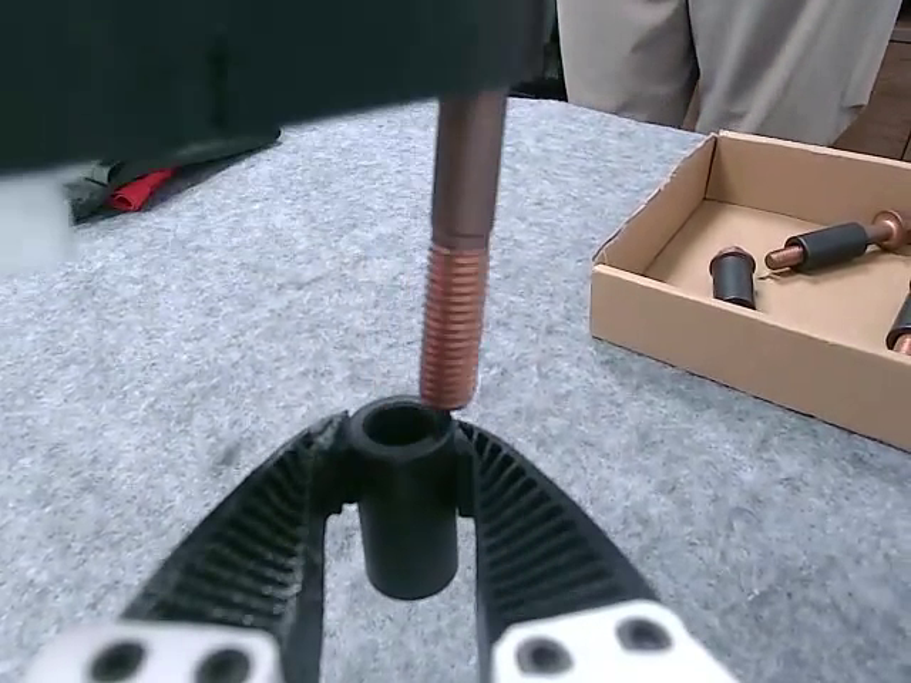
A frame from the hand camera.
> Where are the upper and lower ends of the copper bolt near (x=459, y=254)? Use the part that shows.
(x=474, y=88) and (x=446, y=409)
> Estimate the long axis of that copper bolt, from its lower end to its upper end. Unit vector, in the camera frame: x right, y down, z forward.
x=0.08, y=-0.91, z=-0.40
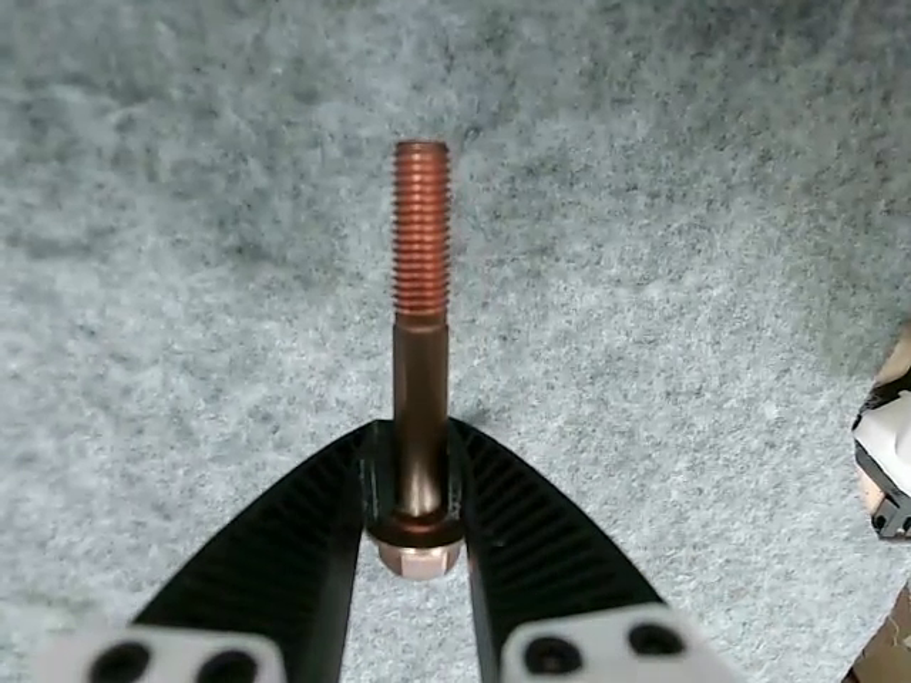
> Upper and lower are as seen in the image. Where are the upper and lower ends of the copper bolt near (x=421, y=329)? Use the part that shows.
(x=419, y=141) and (x=424, y=517)
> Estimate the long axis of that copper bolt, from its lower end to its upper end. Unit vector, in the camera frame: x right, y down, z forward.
x=0.00, y=-0.97, z=-0.23
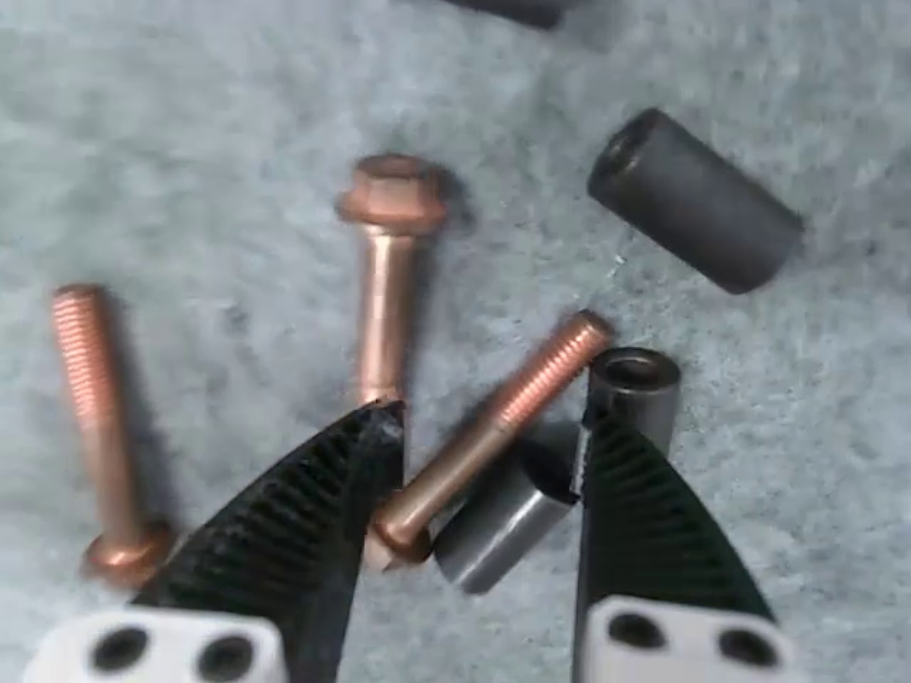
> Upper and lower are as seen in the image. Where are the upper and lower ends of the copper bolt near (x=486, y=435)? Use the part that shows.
(x=601, y=318) and (x=365, y=558)
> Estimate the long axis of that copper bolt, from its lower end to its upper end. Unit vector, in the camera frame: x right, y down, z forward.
x=0.64, y=-0.71, z=-0.31
